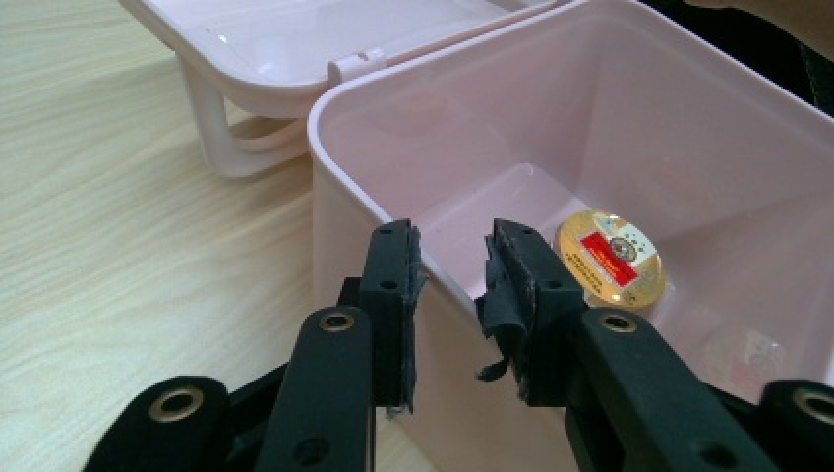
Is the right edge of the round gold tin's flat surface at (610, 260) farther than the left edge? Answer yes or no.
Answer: Yes
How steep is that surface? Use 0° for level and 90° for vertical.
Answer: 1 degree
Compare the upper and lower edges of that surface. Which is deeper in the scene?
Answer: The upper edge
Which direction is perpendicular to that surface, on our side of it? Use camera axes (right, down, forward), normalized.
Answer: x=0.20, y=-0.55, z=-0.81
